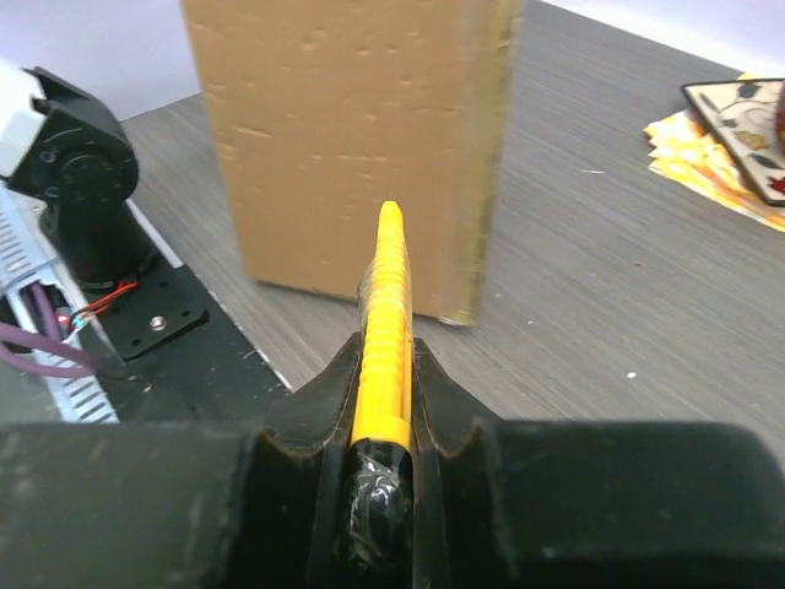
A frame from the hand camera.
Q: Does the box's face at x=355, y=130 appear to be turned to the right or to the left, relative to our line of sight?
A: Left.
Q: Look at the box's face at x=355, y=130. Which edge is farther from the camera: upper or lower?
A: Lower.
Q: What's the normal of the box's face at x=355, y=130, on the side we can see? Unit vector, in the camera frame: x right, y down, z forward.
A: (-0.28, 0.62, -0.73)
